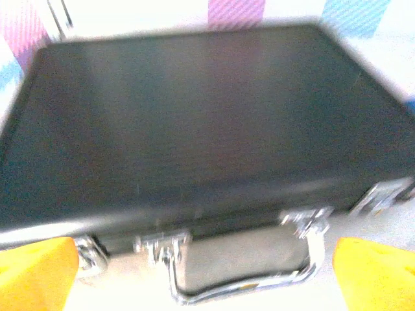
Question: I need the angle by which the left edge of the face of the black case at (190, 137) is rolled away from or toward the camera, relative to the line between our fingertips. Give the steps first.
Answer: Normal (right, down, forward): x=0.02, y=-0.63, z=-0.78
Line between the fingertips: x=1.00, y=-0.01, z=0.01
Result: 1° toward the camera

